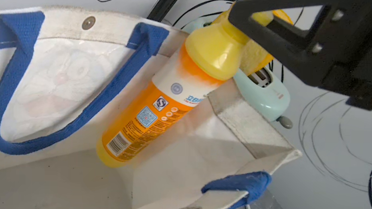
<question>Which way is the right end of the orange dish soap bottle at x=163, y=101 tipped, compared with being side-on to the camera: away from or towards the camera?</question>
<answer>towards</answer>
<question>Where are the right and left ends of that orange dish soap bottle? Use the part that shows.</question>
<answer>x=239, y=27 and x=101, y=160</answer>
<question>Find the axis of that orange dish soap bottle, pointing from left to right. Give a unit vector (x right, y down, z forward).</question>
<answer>x=0.66, y=-0.60, z=-0.45</answer>
